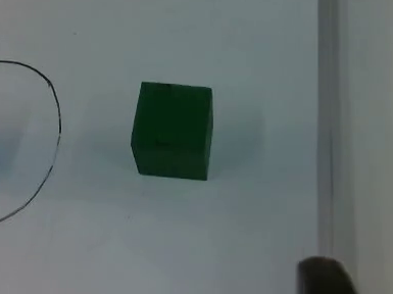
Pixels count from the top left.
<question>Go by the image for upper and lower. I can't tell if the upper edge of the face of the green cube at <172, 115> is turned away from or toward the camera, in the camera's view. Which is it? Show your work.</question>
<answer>Normal (right, down, forward): [-0.06, -0.45, -0.89]
Result: Away</answer>
